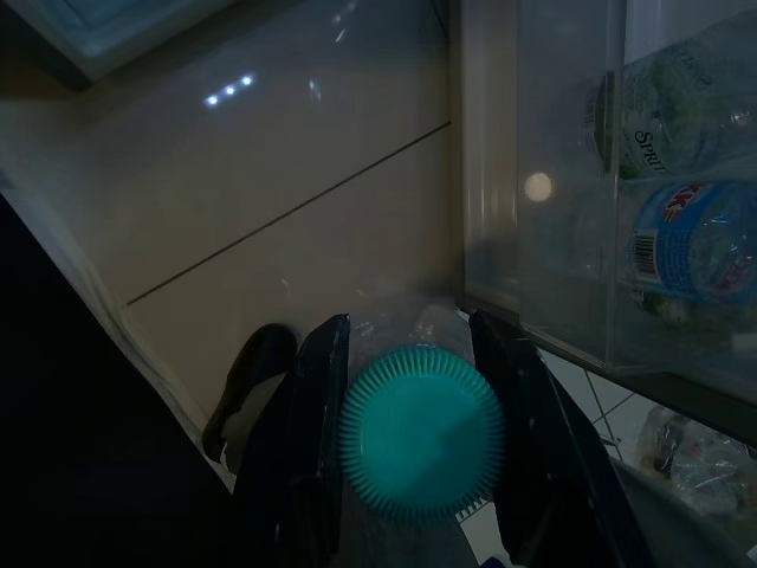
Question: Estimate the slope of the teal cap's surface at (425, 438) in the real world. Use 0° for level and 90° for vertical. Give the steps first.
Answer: Normal (right, down, forward): [0.01, -0.07, -1.00]
Up: [0.25, 0.20, -0.95]
Result: 21 degrees

